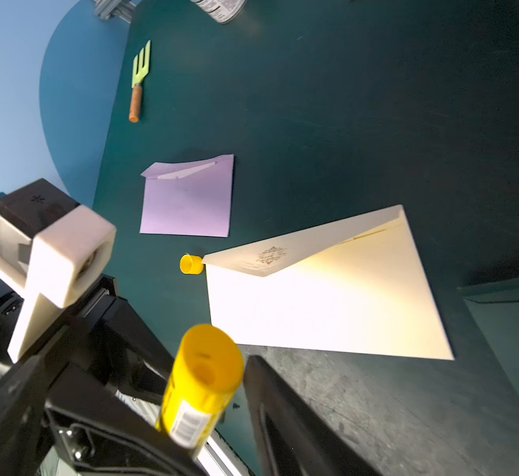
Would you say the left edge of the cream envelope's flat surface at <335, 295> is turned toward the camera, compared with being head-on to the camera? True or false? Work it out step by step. Normal (right, down, forward): [-0.53, -0.11, -0.84]
Result: False
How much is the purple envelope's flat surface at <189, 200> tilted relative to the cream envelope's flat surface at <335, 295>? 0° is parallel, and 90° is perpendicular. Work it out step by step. Normal (right, down, forward): [-0.53, -0.11, -0.84]
Other normal: [-0.53, -0.11, -0.84]
Result: 0 degrees
